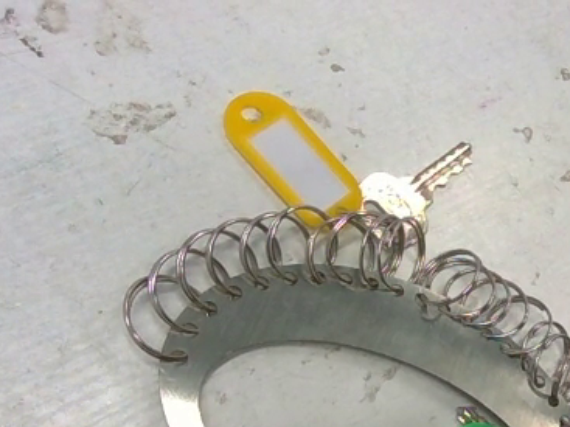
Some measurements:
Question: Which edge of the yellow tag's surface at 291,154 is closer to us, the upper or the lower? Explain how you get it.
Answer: Normal (right, down, forward): (0.15, -0.38, -0.91)
Result: Lower.

